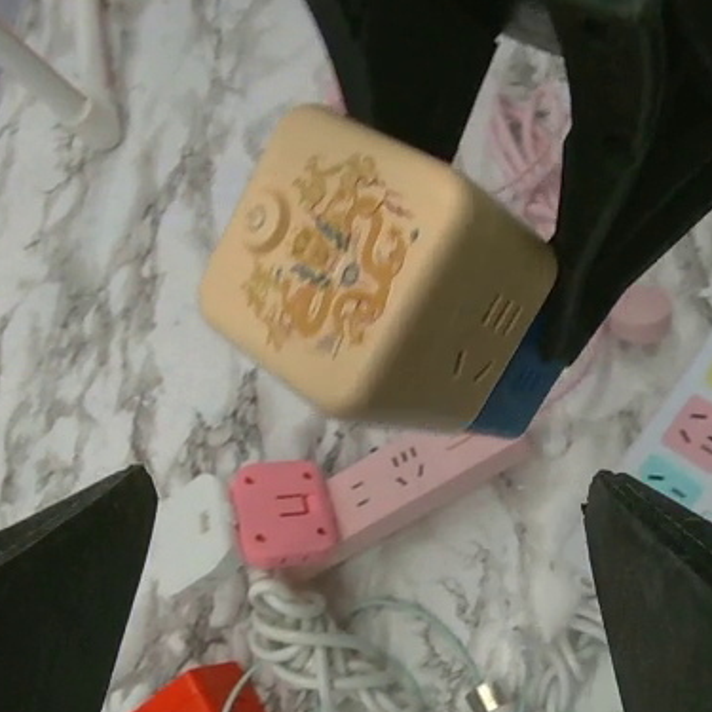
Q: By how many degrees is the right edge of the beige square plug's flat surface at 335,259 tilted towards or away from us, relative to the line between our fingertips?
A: 28° towards us
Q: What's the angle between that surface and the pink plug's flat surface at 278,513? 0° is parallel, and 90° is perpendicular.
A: 55°
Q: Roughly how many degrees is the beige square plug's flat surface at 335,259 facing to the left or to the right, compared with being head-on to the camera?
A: 35° to the left
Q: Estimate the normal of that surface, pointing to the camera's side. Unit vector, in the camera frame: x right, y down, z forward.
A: (-0.53, -0.15, -0.83)
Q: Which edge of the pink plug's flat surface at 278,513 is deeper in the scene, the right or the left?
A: The right edge
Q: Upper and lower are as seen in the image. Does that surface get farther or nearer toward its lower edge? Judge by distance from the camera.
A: Nearer
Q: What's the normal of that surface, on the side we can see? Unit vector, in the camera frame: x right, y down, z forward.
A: (0.23, -0.67, -0.71)
